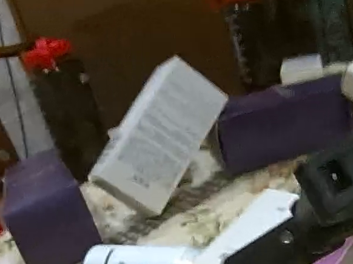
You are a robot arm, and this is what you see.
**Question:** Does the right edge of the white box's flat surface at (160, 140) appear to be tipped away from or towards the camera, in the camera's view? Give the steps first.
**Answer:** Normal (right, down, forward): x=0.37, y=-0.10, z=-0.92
Result: away

